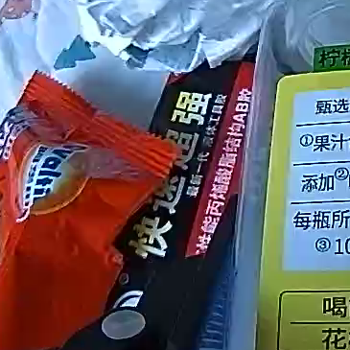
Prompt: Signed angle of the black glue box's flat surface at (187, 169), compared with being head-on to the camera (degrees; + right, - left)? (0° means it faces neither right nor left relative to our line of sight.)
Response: -23

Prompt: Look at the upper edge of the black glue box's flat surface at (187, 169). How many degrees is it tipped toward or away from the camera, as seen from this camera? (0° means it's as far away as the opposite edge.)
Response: 27 degrees away

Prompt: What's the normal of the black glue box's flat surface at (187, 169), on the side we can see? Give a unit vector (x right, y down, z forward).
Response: [-0.37, -0.42, -0.83]

